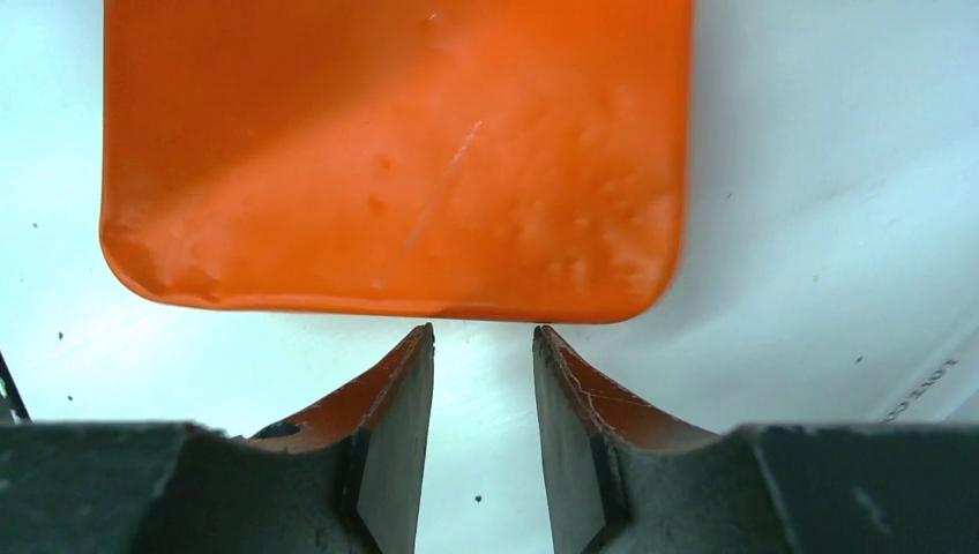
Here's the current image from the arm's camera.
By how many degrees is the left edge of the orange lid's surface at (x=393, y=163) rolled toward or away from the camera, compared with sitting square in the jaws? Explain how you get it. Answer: Normal (right, down, forward): x=-0.07, y=-0.01, z=-1.00
Line between the fingertips: x=1.00, y=0.00, z=0.00
Result: 4° away
